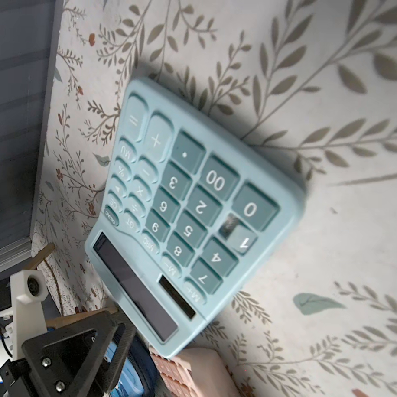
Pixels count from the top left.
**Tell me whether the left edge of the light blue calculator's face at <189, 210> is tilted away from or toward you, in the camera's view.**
away

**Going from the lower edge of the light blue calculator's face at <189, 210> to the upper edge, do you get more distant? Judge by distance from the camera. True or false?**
false

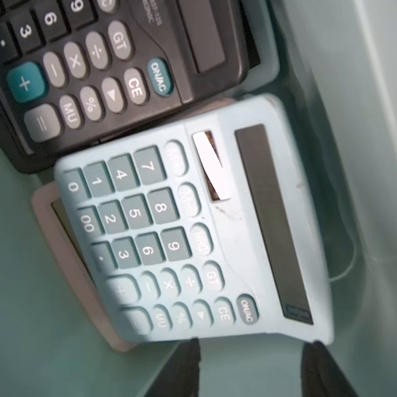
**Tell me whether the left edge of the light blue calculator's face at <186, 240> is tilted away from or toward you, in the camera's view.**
away

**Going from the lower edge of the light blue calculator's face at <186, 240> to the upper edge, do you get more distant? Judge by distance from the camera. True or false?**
false

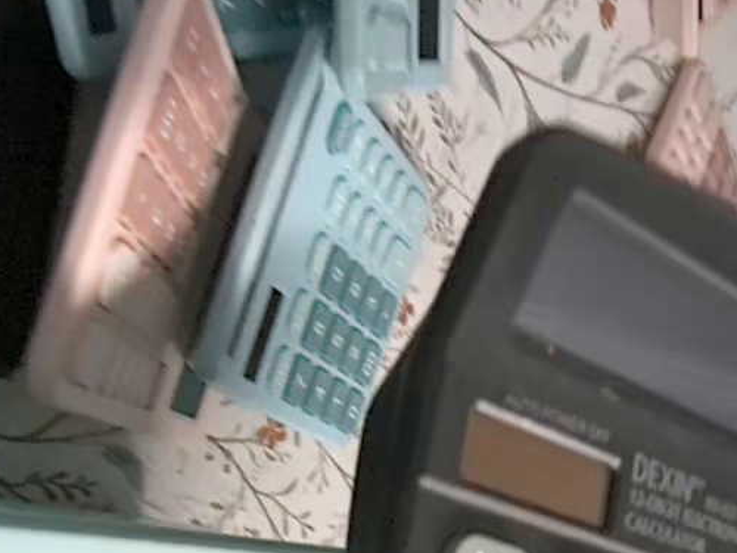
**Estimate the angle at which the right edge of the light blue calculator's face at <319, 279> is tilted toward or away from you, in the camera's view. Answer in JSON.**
{"direction": "away", "degrees": 57}

